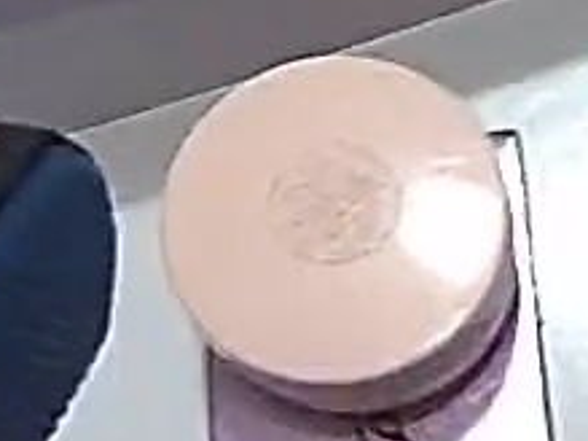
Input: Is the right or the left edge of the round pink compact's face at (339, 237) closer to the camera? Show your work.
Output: Normal (right, down, forward): [-0.18, -0.36, -0.92]
Result: Right.
